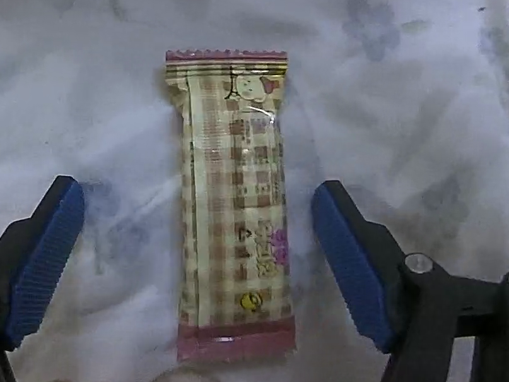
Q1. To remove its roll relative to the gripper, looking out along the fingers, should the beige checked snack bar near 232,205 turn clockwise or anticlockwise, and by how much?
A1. Turn it clockwise by 2 degrees.

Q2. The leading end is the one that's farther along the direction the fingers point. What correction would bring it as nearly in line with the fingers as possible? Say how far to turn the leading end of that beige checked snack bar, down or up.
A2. Turn it down by 65 degrees.

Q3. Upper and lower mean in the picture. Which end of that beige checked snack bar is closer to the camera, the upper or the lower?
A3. Upper.

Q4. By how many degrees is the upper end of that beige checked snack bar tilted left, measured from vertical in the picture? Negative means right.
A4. 1

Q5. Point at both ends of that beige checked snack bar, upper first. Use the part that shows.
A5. 227,48 and 233,360

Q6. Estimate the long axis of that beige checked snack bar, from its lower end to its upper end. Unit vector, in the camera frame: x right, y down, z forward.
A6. (-0.03, -0.99, -0.12)

